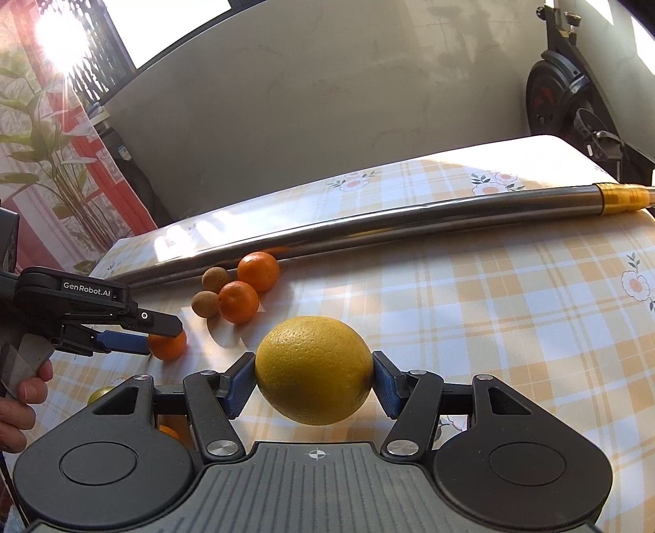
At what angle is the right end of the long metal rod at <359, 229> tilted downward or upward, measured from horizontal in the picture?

Upward by 10 degrees

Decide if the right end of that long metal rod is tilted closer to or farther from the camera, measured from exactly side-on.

Closer to the camera

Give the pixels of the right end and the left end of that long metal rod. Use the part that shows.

<606, 199> and <110, 285>

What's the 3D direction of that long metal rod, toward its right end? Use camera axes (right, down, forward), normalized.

(0.94, -0.15, -0.30)

